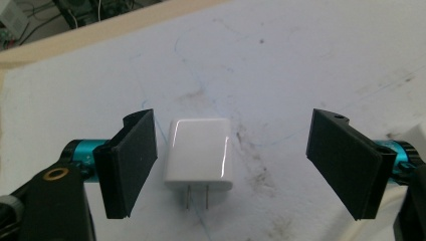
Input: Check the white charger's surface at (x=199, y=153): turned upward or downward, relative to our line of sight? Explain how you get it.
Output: Normal (right, down, forward): x=-0.01, y=-0.56, z=-0.83
Result: Up.
